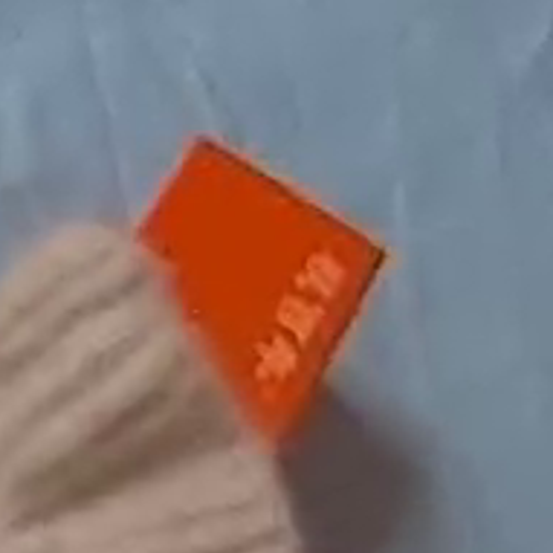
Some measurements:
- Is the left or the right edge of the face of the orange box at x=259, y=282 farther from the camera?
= right
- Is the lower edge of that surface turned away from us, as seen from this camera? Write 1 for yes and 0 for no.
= 0
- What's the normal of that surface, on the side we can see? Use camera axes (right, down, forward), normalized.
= [0.36, -0.60, -0.71]
